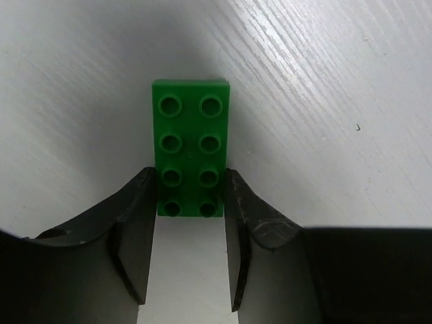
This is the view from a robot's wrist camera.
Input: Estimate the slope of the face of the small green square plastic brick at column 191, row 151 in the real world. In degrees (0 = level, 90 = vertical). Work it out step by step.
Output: Normal (right, down, forward): (0.05, 0.44, -0.90)
Up: (0.06, 0.43, -0.90)
Result: 1°.
